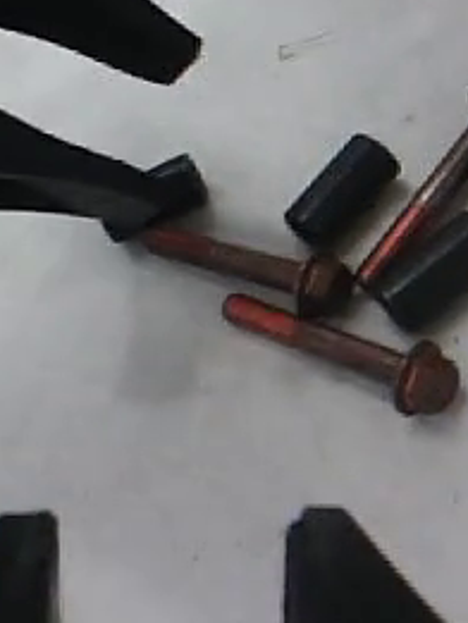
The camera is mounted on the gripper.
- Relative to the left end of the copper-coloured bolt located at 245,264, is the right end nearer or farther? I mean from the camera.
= nearer
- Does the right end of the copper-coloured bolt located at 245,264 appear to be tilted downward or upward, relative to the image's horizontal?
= downward
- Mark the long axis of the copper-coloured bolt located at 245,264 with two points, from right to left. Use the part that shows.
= 351,297 and 140,233
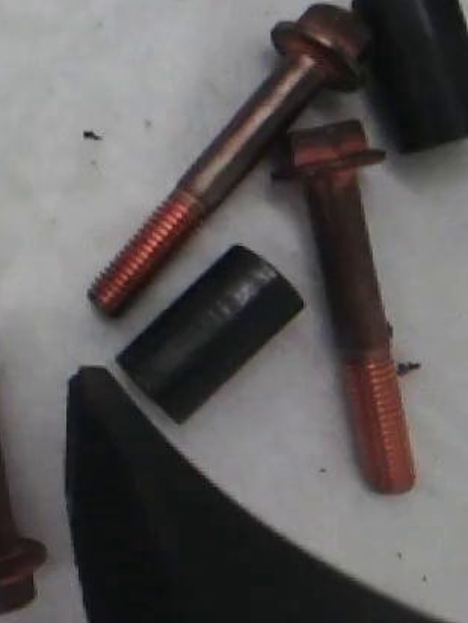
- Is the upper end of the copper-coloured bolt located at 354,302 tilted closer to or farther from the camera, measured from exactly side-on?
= closer to the camera
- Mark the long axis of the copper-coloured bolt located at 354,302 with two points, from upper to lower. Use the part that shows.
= 316,127 and 396,492
